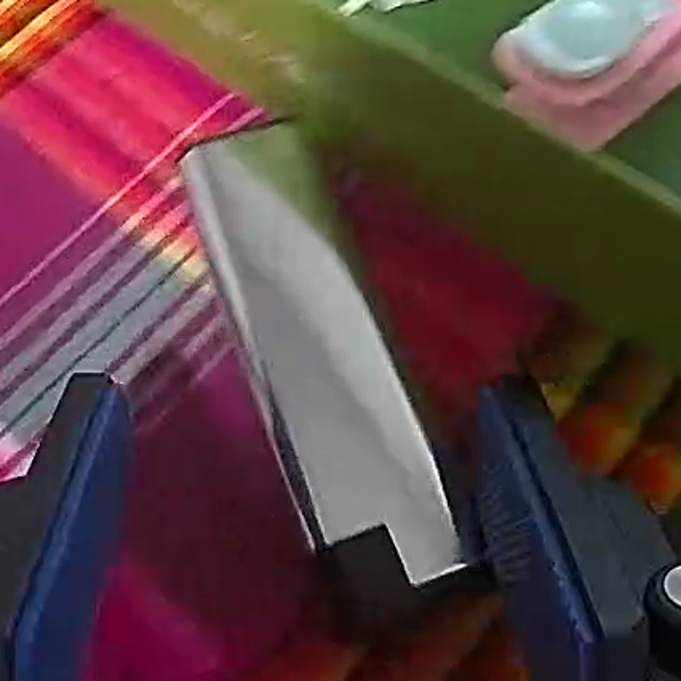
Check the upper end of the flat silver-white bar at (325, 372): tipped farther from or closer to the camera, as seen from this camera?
Farther.
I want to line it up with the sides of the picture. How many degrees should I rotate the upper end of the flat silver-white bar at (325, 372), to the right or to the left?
Turn it 22° right.
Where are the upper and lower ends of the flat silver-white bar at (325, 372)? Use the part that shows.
(232, 132) and (420, 610)
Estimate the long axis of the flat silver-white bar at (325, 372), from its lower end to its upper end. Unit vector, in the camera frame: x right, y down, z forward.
[-0.36, -0.89, 0.29]
